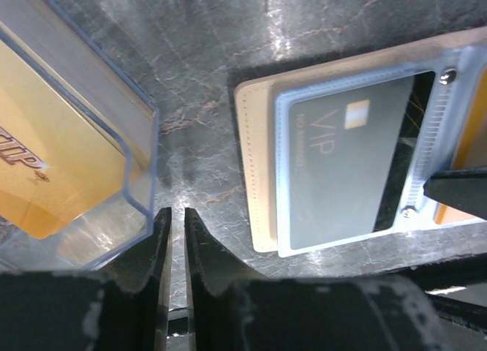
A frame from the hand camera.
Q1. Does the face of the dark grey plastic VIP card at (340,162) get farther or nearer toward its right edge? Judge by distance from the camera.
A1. Farther

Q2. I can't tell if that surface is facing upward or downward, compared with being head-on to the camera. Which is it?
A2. Down

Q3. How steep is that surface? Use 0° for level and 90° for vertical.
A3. 3°

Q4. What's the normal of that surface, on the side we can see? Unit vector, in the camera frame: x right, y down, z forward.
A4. (0.20, 0.62, -0.76)

